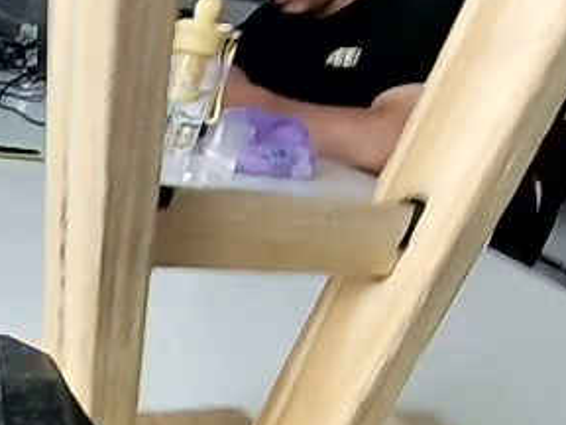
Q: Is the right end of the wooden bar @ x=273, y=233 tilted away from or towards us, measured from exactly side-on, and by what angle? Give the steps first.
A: Ends: right x=411, y=241; left x=156, y=227
Axis, left to right (right, down, forward): (0.71, 0.09, 0.70)
Result: away by 46°
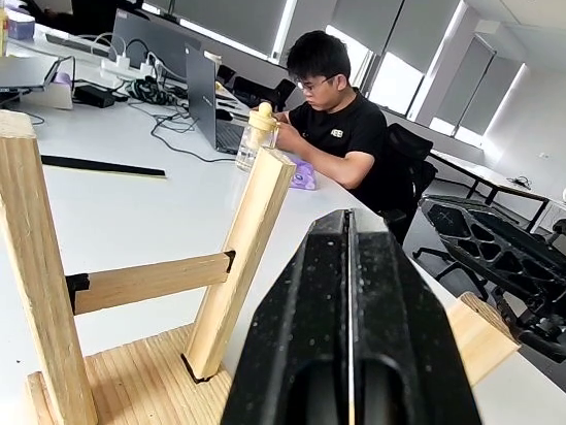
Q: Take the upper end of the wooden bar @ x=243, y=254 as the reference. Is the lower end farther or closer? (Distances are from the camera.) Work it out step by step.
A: Ends: lower x=195, y=377; upper x=283, y=153
Axis, upper to lower (right, down, forward): (-0.35, 0.86, 0.38)
Result: farther
